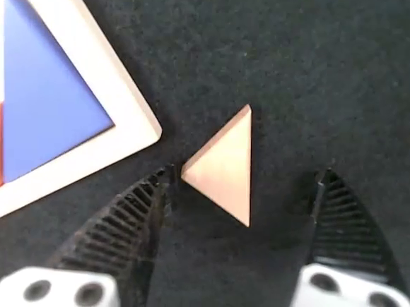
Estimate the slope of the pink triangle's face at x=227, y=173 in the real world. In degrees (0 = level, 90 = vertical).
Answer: 3 degrees
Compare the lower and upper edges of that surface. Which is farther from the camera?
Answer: lower
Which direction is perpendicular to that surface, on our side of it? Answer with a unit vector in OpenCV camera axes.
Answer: [0.03, 0.46, -0.89]
